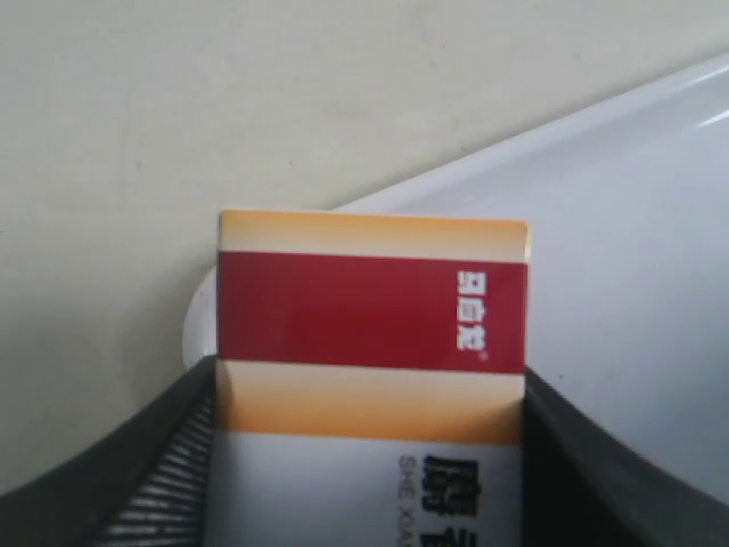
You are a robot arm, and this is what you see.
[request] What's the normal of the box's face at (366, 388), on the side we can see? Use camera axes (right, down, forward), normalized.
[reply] (-0.04, -0.02, -1.00)
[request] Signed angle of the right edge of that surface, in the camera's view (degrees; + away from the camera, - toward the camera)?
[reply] -2
